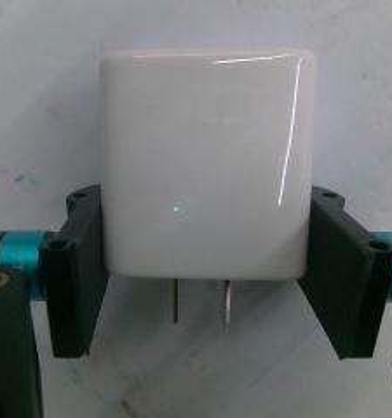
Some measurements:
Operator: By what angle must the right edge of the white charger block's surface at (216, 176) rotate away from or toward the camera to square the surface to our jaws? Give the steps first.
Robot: Normal (right, down, forward): (0.01, 0.16, -0.99)
Line between the fingertips: (1.00, 0.00, 0.07)
Result: turn it 4° away from the camera
